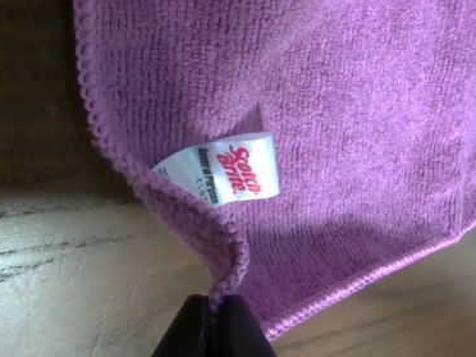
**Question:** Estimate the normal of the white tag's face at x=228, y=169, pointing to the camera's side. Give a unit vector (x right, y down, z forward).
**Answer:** x=0.49, y=0.39, z=-0.78

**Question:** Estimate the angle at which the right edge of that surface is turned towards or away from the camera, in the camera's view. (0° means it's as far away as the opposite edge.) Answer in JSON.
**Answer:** {"direction": "away", "degrees": 31}

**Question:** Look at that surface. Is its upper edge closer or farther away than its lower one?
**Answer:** Closer

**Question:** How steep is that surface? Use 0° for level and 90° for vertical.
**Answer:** 3 degrees

